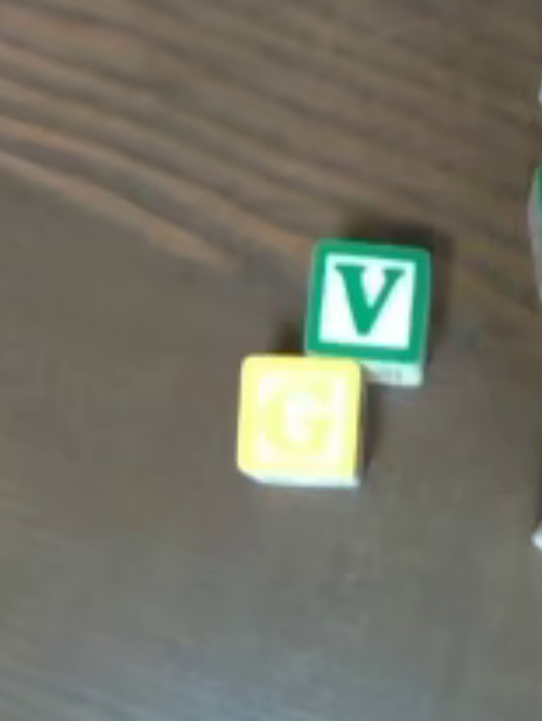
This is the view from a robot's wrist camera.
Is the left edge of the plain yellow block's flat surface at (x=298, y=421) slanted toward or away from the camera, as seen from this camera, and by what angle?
Away by 7°.
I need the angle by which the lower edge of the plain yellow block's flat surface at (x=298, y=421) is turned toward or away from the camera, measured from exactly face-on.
Toward by 7°.
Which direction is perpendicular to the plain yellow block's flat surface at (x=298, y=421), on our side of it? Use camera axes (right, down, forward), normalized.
x=-0.15, y=-0.16, z=-0.98
